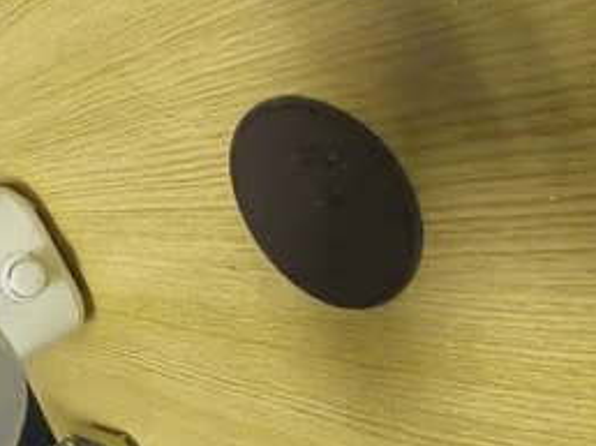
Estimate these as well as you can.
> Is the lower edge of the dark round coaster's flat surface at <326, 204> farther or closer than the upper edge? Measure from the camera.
Farther
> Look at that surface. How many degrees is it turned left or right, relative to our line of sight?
Left by 38 degrees
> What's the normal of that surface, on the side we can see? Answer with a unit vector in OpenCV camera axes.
x=-0.59, y=0.42, z=-0.69
